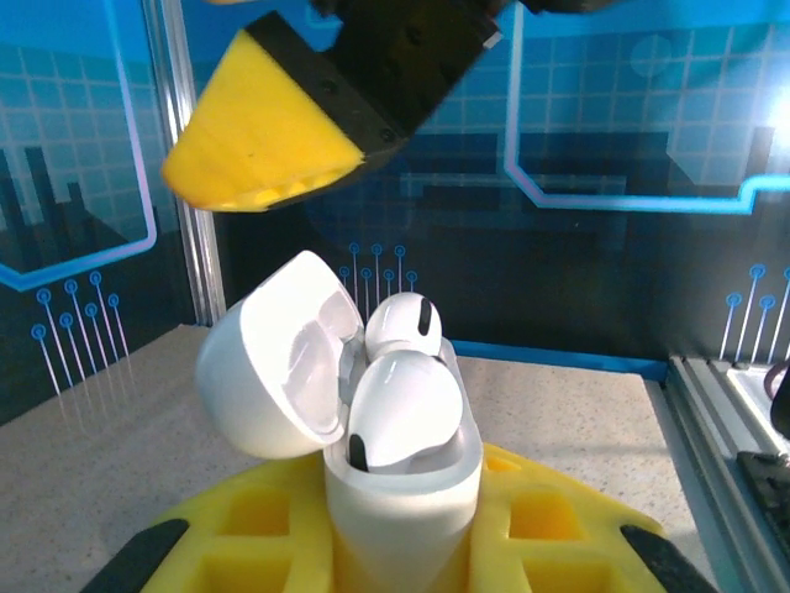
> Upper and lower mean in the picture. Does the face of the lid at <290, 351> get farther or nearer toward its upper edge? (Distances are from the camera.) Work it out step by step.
Normal (right, down, forward): [0.80, -0.56, -0.19]
Result: farther
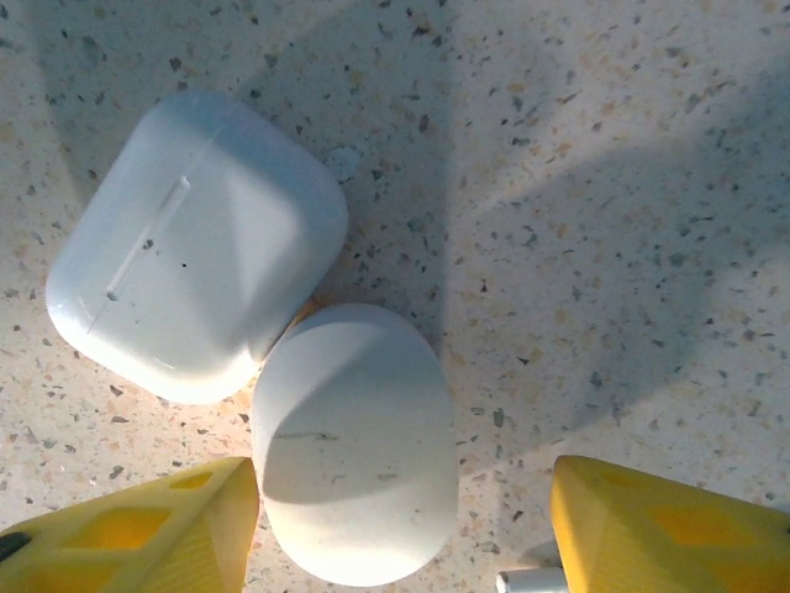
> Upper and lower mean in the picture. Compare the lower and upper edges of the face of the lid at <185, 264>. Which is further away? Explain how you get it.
Normal (right, down, forward): [0.12, 0.30, -0.95]
Result: the lower edge
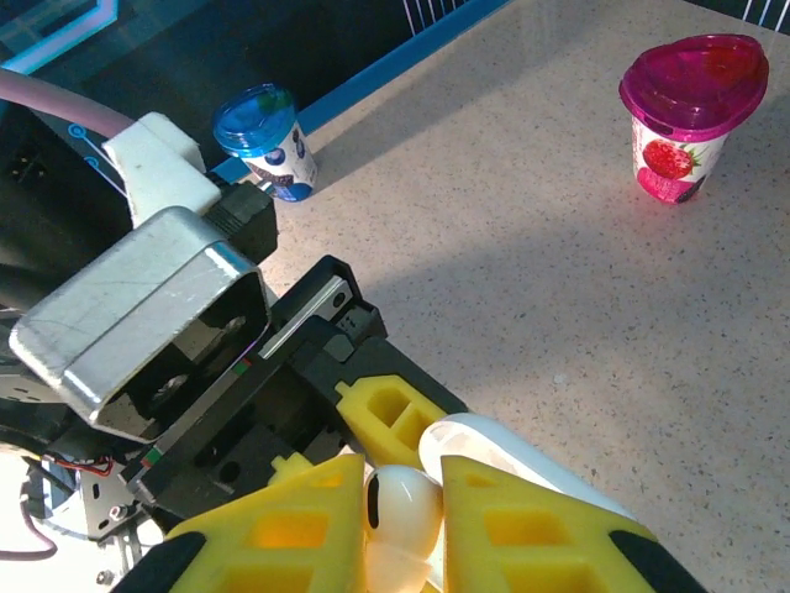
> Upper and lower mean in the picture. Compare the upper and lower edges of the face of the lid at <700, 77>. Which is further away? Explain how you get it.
Normal (right, down, forward): [-0.38, -0.44, -0.81]
Result: the upper edge
